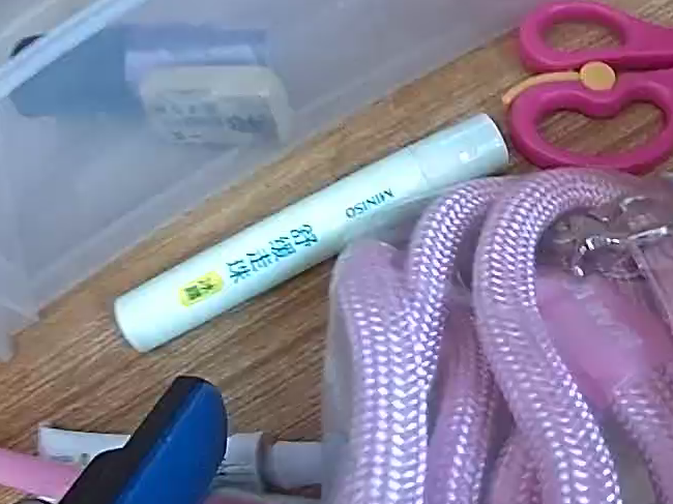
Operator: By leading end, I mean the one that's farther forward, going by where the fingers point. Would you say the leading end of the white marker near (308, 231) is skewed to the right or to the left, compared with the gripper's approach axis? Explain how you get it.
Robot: Ends: right (497, 127); left (123, 337)
Axis, left to right (right, down, forward): [0.87, -0.49, -0.02]
Fingers: [0.21, -0.34, 0.92]
Result: To the right
